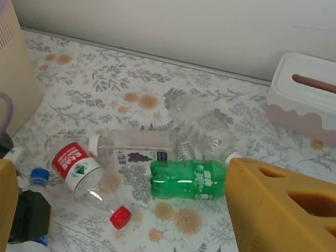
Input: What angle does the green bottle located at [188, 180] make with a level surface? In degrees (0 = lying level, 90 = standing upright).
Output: 7 deg
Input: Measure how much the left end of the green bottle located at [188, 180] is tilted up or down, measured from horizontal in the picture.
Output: 0 deg
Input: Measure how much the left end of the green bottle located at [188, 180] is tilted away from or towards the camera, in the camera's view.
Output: 4 deg away
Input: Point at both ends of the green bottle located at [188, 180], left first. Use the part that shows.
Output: [150, 181] and [227, 180]
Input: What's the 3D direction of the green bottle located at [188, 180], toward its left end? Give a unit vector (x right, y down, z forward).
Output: [-0.99, 0.06, 0.12]
